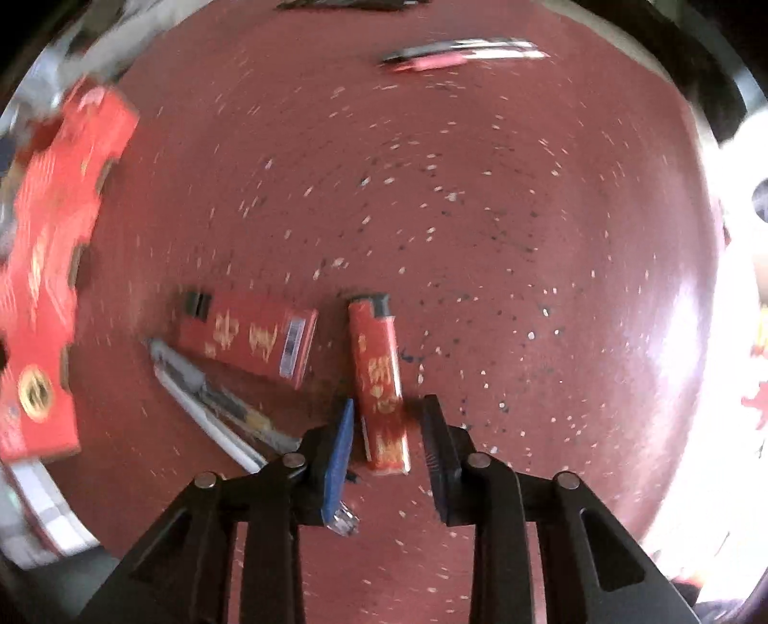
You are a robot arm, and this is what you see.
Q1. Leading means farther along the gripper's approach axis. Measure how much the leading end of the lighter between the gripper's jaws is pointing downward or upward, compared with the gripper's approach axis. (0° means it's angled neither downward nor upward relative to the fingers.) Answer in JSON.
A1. {"direction": "up", "degrees": 69}

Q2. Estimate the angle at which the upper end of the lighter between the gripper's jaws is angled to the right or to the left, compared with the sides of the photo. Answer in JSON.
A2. {"direction": "left", "degrees": 8}

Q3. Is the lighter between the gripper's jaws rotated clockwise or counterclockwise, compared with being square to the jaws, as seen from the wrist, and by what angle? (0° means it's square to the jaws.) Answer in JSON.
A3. {"direction": "CCW", "degrees": 9}

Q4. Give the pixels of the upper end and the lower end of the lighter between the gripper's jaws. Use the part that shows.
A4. (364, 295) and (390, 476)

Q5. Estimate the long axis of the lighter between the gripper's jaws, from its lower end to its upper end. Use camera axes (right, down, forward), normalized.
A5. x=-0.13, y=-0.98, z=0.16

